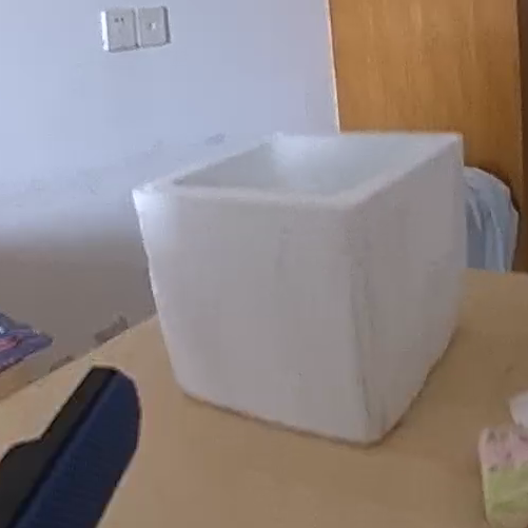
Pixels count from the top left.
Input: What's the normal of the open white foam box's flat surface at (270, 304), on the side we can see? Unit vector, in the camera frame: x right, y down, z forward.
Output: [-0.58, 0.37, -0.73]
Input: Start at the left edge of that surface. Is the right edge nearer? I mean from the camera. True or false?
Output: true
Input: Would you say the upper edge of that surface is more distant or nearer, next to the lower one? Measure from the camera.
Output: nearer
